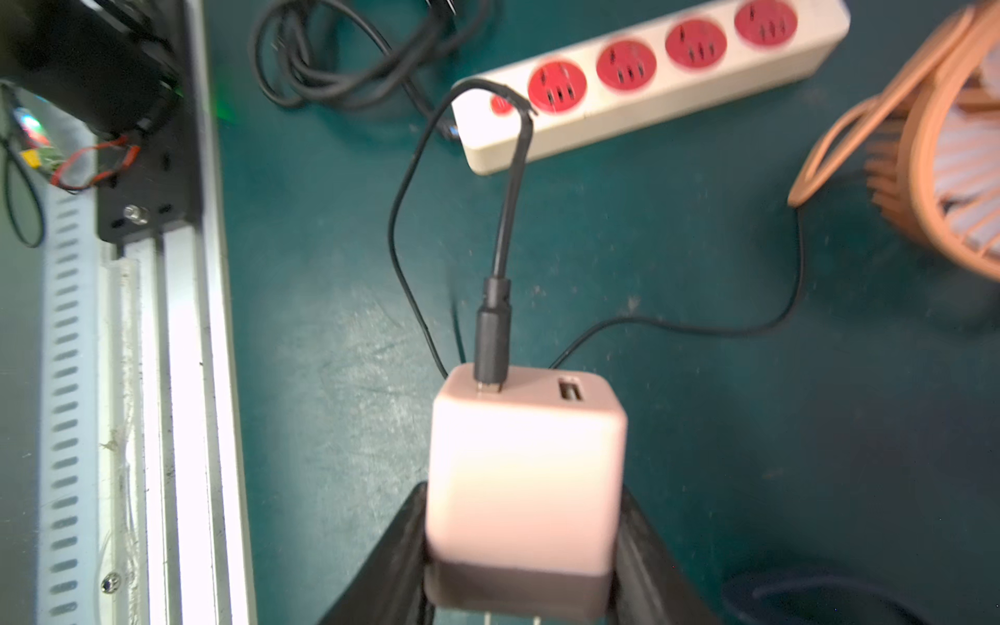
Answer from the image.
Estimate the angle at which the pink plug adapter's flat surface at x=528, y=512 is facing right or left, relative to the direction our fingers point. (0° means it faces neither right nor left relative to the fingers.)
0 deg.
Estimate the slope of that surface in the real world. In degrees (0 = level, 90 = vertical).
17 deg.
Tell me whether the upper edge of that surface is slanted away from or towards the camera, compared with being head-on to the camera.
Towards.
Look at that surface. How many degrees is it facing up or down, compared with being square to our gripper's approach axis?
Up by 22 deg.
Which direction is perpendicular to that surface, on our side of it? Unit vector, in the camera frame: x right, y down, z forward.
[-0.03, 0.10, -0.99]
